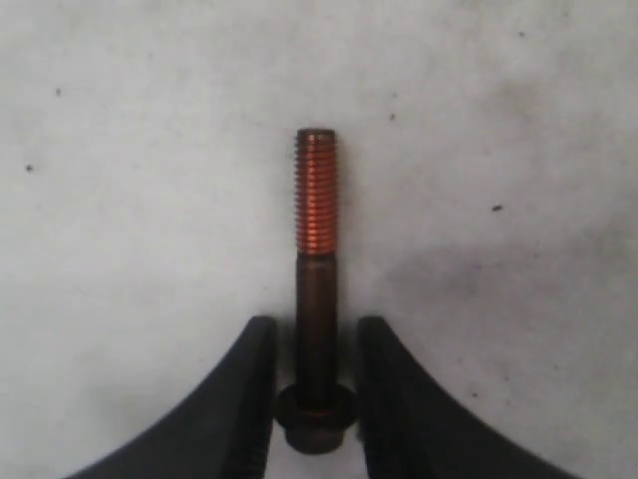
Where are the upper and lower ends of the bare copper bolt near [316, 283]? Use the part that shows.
[317, 129] and [315, 453]
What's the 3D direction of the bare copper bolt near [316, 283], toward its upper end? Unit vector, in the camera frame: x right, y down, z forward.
x=0.01, y=-0.97, z=-0.24
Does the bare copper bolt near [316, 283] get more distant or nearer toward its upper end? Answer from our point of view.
Nearer.
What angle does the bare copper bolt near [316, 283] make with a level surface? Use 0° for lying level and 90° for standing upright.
6°.
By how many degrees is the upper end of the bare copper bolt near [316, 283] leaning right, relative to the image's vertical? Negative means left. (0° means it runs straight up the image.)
0
